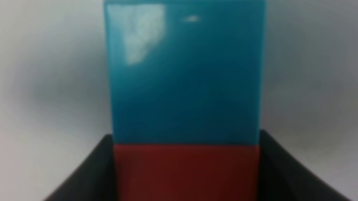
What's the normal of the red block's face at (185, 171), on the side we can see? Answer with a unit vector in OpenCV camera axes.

(0.00, 0.47, -0.88)

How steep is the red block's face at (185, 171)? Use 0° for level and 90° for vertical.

7°

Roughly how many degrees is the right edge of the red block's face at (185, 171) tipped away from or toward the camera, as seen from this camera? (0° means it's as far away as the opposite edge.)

away by 1°

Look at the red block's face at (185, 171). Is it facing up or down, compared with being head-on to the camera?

down

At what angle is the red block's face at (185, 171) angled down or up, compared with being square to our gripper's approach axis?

up by 1°

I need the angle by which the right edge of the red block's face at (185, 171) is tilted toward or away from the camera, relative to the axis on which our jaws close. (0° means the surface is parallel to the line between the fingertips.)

toward by 3°

